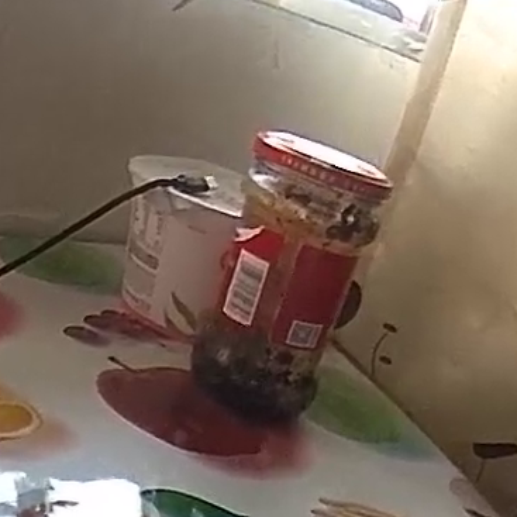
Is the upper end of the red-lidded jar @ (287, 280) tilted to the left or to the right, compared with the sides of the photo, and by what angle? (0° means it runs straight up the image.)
right by 20 degrees

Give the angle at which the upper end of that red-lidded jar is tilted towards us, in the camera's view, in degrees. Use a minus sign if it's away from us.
16

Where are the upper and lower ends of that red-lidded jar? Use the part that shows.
(332, 147) and (238, 413)

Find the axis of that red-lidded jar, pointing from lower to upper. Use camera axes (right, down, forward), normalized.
[0.32, -0.91, -0.25]

